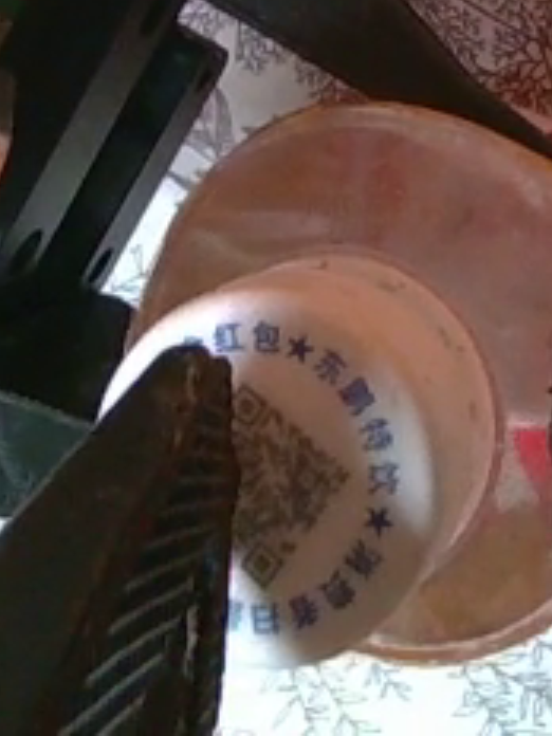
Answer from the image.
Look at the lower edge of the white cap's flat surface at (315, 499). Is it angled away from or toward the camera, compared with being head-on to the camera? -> away from the camera
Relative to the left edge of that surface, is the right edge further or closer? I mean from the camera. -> closer
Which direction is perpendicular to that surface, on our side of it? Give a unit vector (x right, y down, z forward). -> (-0.32, 0.19, -0.93)
